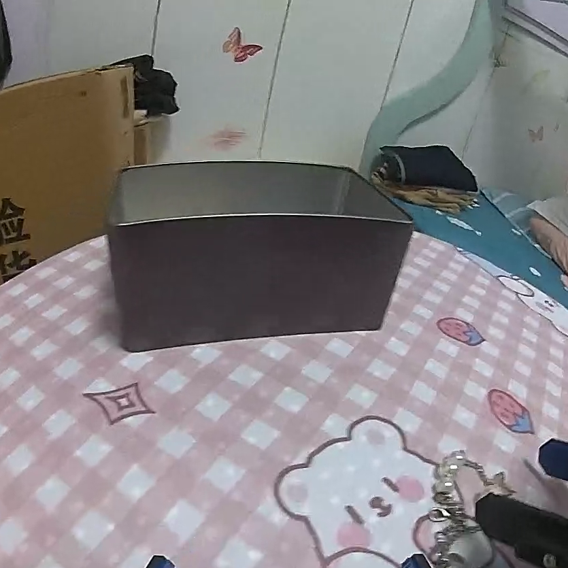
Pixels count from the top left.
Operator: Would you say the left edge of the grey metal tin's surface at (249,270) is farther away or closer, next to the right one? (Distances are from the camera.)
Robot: Closer.
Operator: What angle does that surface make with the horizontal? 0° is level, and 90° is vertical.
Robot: 90 degrees.
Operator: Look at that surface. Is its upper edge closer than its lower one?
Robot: Yes.
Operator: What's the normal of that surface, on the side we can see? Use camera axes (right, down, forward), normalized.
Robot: x=0.26, y=0.53, z=-0.81
